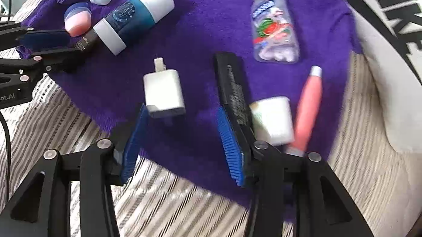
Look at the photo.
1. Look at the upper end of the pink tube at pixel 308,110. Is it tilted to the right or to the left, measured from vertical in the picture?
to the right
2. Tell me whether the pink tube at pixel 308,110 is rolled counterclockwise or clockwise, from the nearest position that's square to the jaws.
clockwise
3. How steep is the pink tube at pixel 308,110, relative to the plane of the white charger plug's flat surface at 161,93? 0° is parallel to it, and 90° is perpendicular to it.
3°
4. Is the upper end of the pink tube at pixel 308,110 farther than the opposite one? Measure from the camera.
yes
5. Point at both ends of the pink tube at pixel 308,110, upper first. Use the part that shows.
316,66 and 295,153
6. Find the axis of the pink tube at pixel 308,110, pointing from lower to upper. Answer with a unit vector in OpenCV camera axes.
[0.43, -0.88, 0.19]
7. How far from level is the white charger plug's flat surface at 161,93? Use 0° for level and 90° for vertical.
2°
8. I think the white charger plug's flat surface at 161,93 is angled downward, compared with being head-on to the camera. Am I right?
no
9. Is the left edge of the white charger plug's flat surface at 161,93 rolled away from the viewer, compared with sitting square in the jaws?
yes
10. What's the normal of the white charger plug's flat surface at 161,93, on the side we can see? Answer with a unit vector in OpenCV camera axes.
[-0.01, -0.17, -0.99]
